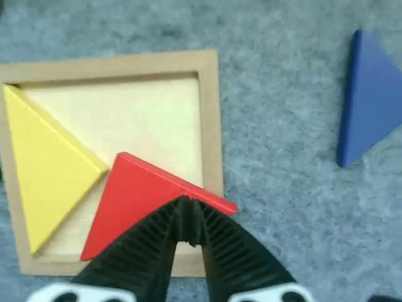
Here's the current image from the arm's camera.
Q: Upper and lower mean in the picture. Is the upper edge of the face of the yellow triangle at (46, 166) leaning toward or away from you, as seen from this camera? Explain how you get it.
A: Normal (right, down, forward): (-0.12, 0.16, -0.98)
Result: Toward.
